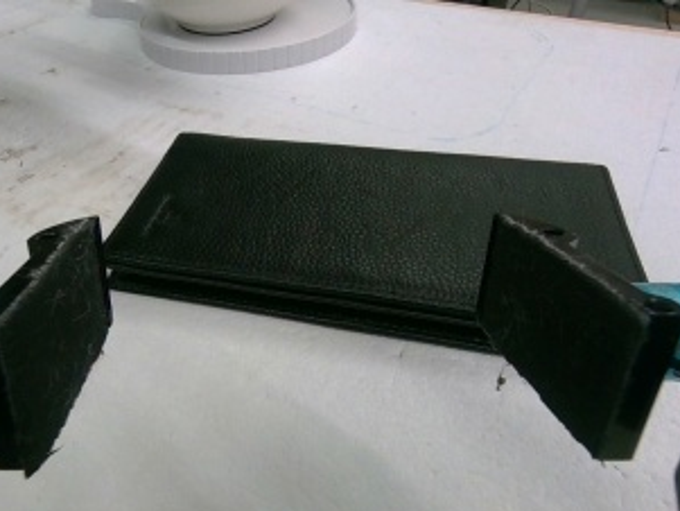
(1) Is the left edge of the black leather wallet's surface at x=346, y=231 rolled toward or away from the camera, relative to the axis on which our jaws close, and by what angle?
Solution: away from the camera by 5°
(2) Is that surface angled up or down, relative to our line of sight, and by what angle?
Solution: up by 47°
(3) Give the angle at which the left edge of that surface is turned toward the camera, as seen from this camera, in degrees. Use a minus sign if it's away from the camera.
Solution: 4
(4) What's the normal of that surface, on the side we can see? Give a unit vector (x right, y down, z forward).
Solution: [0.04, -0.70, -0.71]
